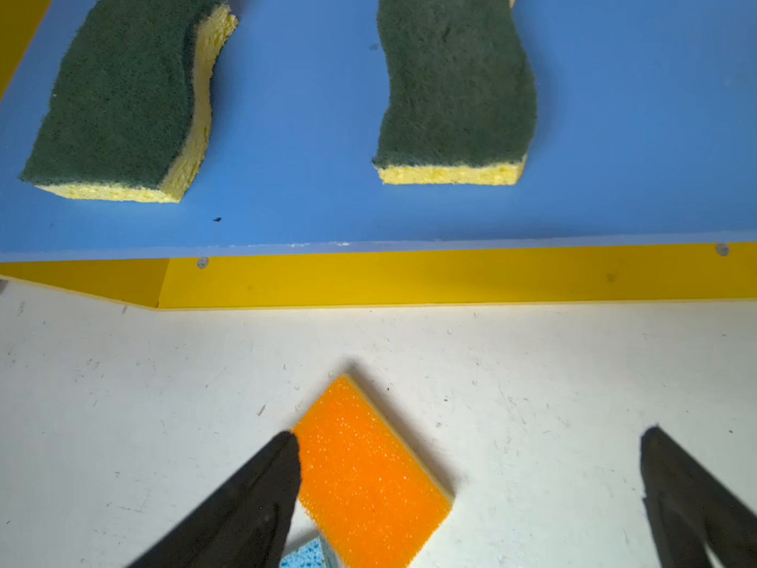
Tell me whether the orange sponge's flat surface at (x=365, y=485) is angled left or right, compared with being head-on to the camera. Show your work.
Normal (right, down, forward): (-0.31, -0.23, -0.92)
Result: left
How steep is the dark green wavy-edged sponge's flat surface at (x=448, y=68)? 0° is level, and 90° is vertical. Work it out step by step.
Normal (right, down, forward): (-0.32, -0.22, -0.92)
Up: (-0.31, -0.23, -0.92)
Result: 1°
